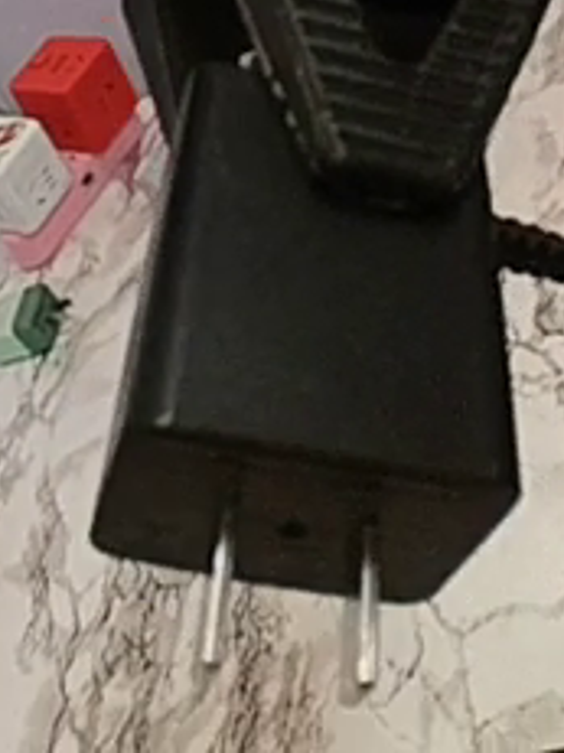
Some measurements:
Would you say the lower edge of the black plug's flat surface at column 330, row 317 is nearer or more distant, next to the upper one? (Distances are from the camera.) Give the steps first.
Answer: Normal (right, down, forward): x=0.26, y=-0.44, z=-0.86
Result: nearer
